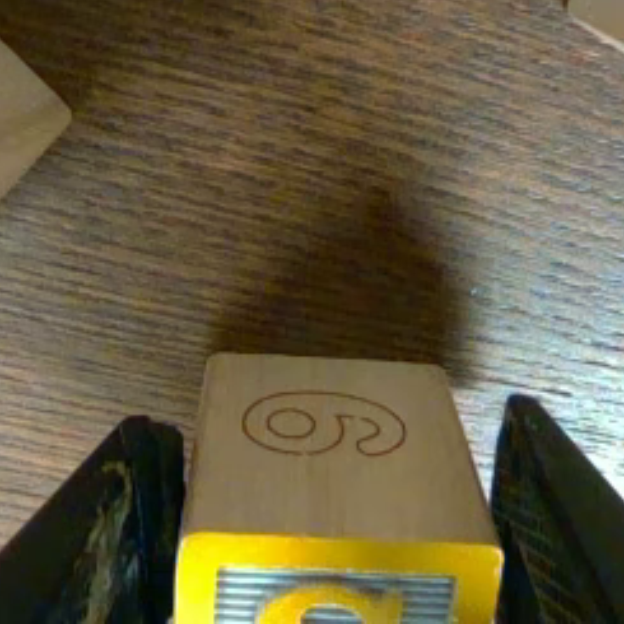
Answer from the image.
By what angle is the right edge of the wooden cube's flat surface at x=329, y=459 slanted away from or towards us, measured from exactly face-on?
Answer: Away by 7 degrees.
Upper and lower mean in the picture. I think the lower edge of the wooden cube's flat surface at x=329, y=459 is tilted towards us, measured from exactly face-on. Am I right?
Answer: Yep.
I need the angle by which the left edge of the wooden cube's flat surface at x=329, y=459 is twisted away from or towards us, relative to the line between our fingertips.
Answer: Towards by 3 degrees.
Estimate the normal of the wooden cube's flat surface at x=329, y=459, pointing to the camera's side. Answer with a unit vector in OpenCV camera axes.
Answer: (0.06, -0.87, -0.48)
